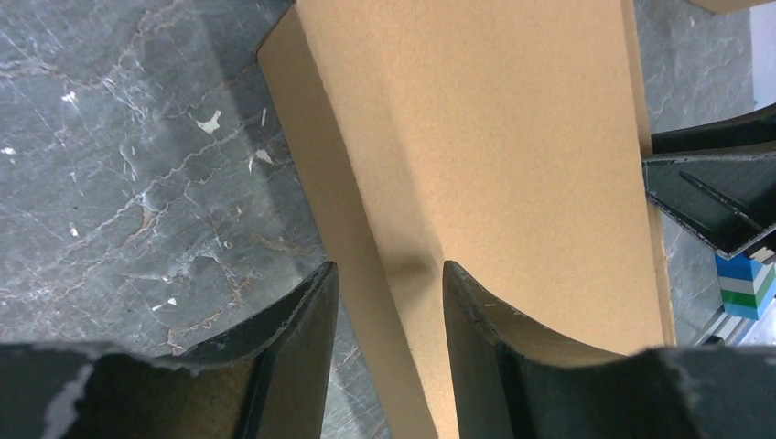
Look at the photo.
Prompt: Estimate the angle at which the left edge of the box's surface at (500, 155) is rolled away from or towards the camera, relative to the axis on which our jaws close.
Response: 31 degrees towards the camera

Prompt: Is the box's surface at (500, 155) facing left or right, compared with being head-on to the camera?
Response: right

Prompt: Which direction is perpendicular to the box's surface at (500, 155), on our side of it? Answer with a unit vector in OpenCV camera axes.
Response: x=0.50, y=0.08, z=-0.86

